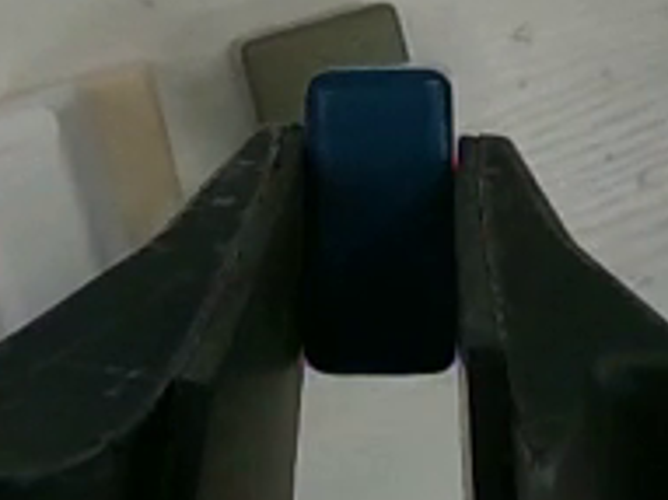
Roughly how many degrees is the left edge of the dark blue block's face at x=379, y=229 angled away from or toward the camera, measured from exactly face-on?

2° toward the camera.

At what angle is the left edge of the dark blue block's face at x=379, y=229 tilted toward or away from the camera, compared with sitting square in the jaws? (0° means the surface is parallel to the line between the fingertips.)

4° toward the camera.

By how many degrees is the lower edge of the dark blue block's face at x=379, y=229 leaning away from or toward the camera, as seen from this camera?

1° toward the camera.

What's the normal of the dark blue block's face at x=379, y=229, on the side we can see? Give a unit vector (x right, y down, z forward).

(0.00, -0.01, -1.00)

